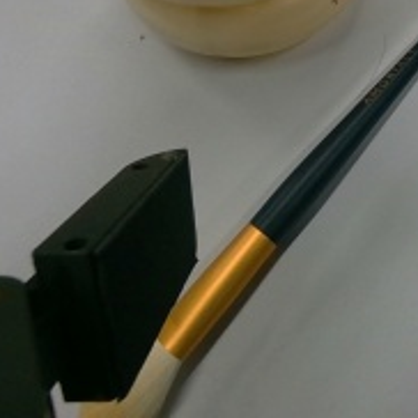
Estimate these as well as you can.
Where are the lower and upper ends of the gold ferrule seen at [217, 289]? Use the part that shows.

[166, 349] and [265, 235]

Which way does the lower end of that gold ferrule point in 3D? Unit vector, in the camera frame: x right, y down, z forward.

x=-0.67, y=0.75, z=0.03

